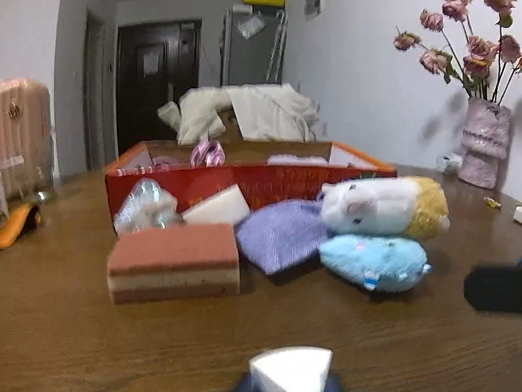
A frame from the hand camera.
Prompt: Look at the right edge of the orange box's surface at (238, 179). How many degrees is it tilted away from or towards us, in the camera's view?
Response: 7 deg away

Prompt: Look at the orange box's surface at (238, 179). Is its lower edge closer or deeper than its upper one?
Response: Deeper

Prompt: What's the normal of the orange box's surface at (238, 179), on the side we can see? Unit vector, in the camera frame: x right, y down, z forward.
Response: x=0.18, y=0.31, z=-0.94

